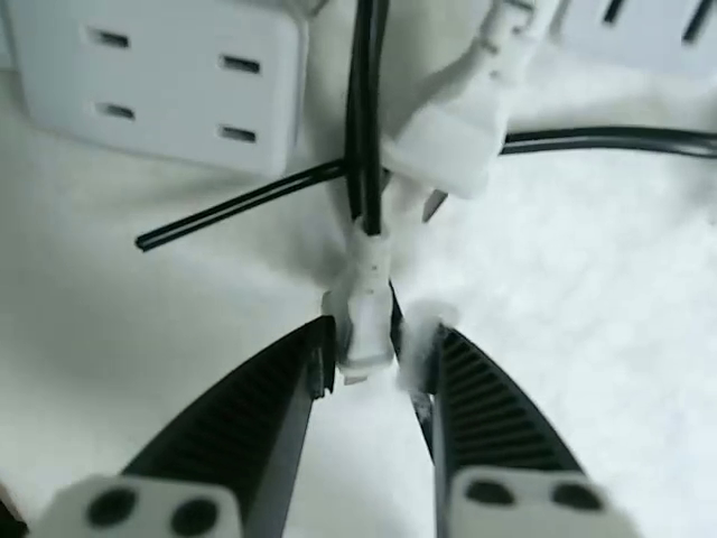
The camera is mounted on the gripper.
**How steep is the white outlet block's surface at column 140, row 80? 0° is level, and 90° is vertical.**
3°

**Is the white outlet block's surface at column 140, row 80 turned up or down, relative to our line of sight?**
down

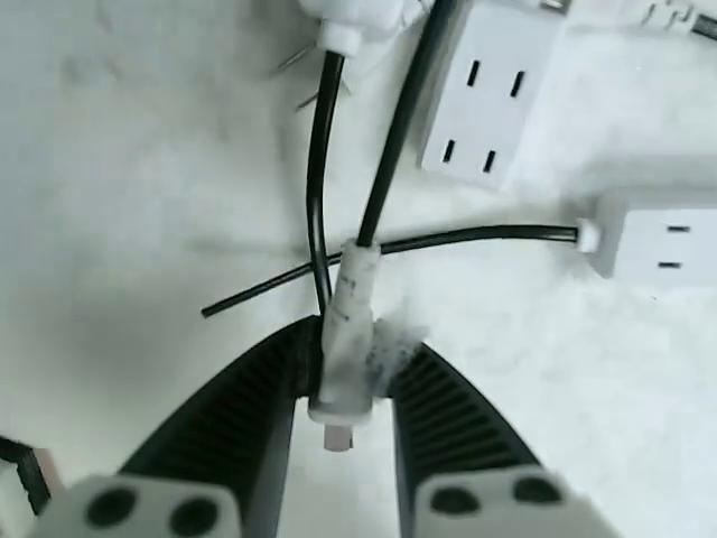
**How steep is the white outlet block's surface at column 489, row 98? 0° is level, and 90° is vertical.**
9°

